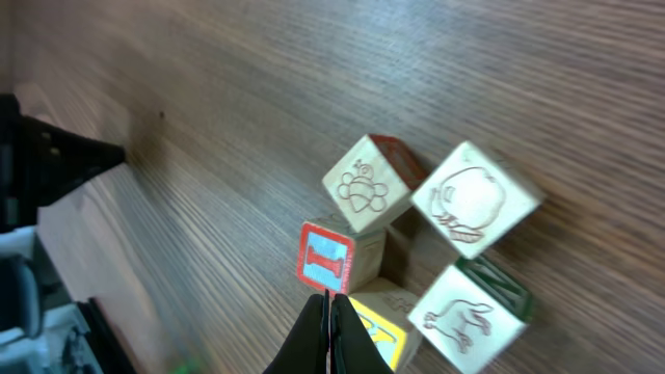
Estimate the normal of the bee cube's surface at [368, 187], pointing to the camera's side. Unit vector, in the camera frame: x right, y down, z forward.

(-0.57, 0.08, -0.82)

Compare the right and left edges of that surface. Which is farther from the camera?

the left edge

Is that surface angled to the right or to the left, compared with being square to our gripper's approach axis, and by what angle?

37° to the left

